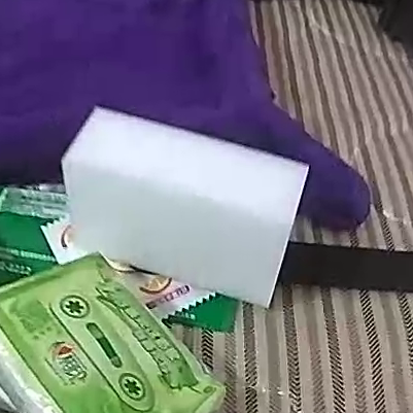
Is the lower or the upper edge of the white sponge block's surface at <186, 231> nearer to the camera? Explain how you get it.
Normal (right, down, forward): [-0.29, 0.65, -0.70]
Result: the upper edge
